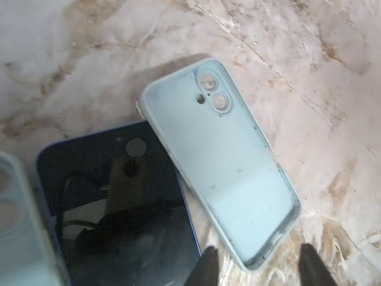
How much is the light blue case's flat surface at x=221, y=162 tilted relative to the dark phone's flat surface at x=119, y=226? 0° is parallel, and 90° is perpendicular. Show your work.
Normal (right, down, forward): (0.27, -0.15, -0.95)
Other normal: (0.25, -0.09, -0.96)
Result: 3°.
